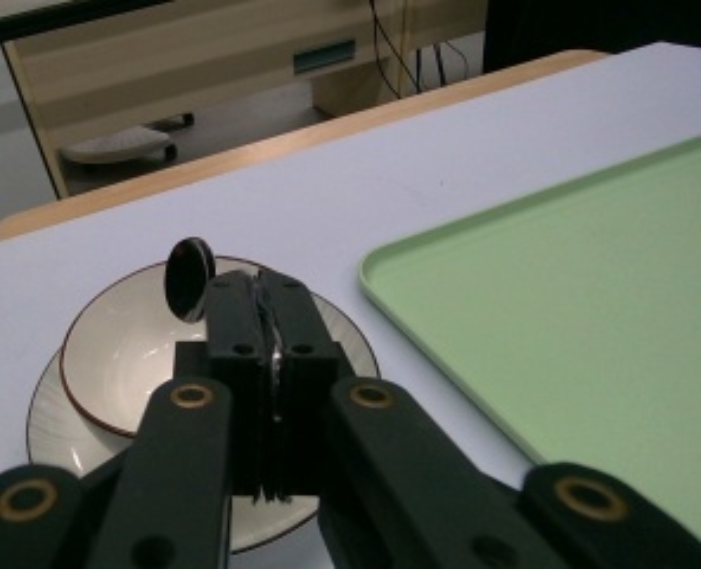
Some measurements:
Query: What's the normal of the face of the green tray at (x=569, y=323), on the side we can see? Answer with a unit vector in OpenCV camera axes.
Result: (0.02, -0.78, -0.63)
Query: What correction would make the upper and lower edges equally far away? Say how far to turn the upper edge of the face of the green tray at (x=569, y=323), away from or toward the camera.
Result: turn it 49° toward the camera
